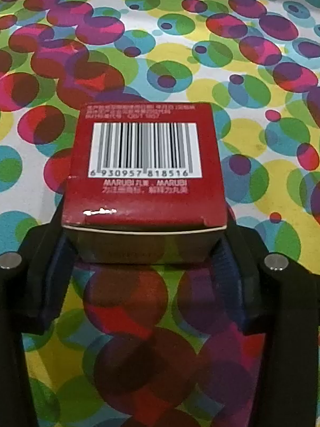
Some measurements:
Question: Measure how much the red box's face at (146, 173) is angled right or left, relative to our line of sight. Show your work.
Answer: Normal (right, down, forward): (0.03, -0.36, -0.93)
Result: 0°.

